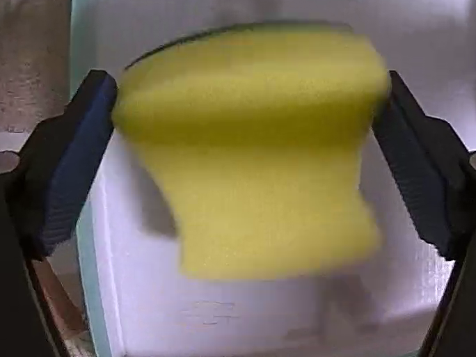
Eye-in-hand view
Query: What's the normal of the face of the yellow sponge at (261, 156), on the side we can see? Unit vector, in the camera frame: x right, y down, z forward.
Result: (0.02, 0.62, -0.79)
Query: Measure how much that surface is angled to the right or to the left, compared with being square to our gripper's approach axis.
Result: 1 degree right
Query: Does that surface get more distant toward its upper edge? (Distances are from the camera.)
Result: nope
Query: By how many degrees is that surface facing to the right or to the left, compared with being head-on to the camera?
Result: 5 degrees right
